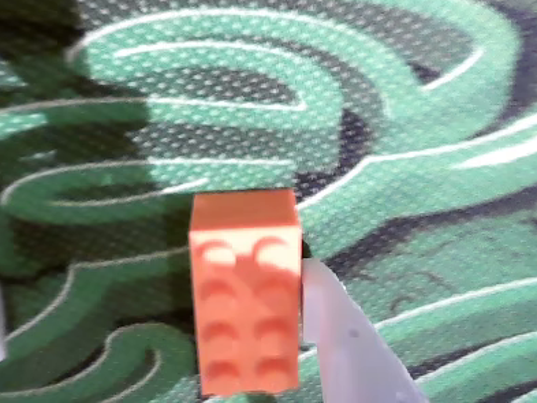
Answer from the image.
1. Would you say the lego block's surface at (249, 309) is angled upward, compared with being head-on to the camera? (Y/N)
N
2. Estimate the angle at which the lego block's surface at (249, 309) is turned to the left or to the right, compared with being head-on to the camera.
5° right
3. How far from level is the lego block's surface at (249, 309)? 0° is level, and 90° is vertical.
1°
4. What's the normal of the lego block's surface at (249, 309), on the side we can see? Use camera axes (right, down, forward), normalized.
(0.10, 0.51, -0.85)
